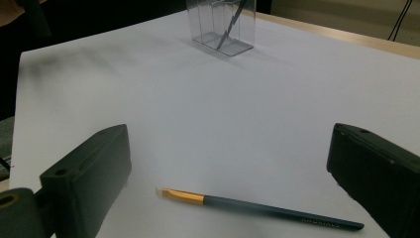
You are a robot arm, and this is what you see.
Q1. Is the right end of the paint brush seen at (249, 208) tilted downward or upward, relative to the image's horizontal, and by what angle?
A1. 10° down

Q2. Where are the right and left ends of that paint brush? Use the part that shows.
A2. (364, 228) and (156, 191)

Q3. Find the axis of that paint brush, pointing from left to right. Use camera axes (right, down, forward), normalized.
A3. [0.97, 0.09, -0.22]

